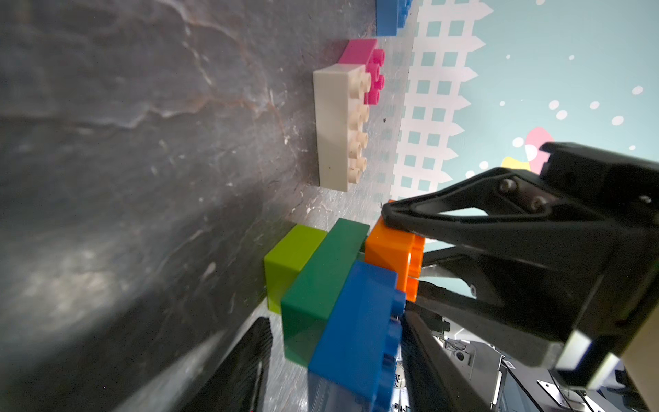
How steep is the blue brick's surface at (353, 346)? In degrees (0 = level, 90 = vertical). 85 deg
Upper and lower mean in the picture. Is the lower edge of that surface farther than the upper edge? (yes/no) no
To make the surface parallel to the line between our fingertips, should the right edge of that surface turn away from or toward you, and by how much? turn it 7 deg toward me
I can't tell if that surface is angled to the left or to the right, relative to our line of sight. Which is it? right
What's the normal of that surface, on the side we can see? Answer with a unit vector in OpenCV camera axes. x=0.10, y=-0.85, z=-0.51
